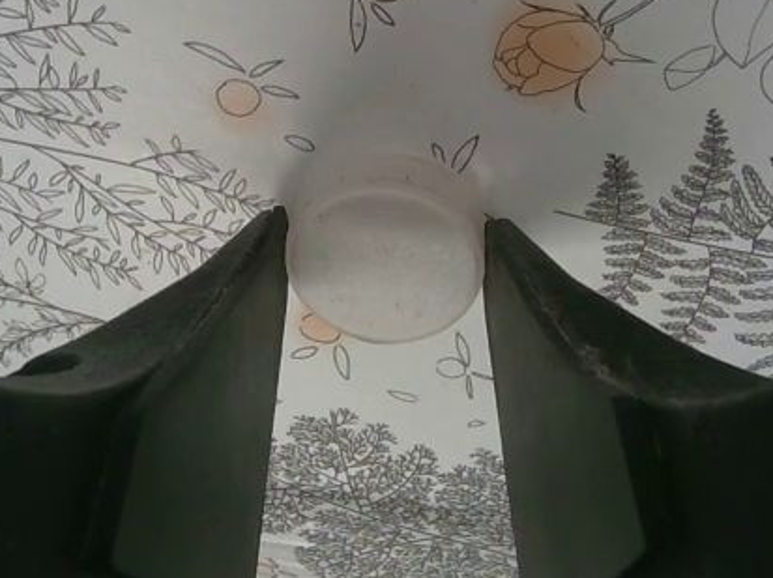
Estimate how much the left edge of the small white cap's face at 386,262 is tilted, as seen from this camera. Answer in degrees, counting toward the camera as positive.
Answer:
-3
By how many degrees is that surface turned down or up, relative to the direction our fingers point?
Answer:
26° up.
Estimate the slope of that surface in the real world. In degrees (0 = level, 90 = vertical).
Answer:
6°.
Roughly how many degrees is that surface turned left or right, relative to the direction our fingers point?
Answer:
2° left.
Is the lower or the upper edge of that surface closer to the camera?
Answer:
Upper.
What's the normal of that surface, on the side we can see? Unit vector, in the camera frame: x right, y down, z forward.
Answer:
[-0.04, 0.58, -0.81]
